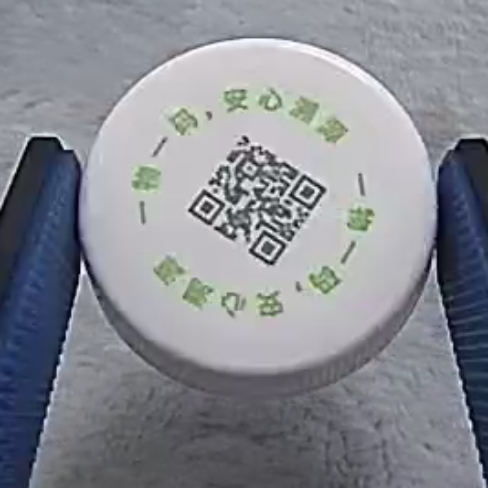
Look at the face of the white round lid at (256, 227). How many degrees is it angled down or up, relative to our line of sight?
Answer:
up by 13°
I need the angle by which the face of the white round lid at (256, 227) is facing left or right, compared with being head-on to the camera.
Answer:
left by 1°
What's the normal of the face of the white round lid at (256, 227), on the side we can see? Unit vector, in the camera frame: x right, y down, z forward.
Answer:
x=-0.03, y=-0.21, z=-0.98
